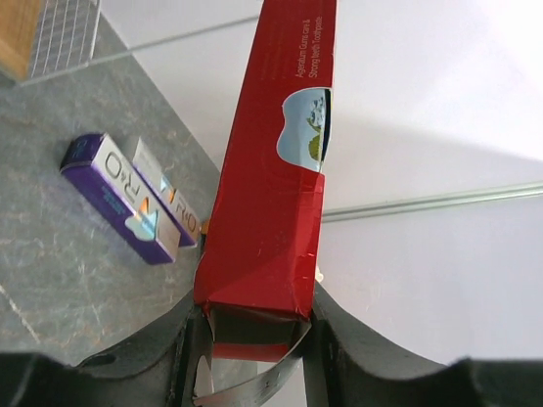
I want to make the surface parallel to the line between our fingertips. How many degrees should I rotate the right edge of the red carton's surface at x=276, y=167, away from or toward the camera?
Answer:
turn it 3° away from the camera
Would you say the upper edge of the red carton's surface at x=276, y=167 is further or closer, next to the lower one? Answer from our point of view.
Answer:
further
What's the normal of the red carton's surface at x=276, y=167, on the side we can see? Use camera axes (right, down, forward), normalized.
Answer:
(-0.03, -0.54, -0.84)
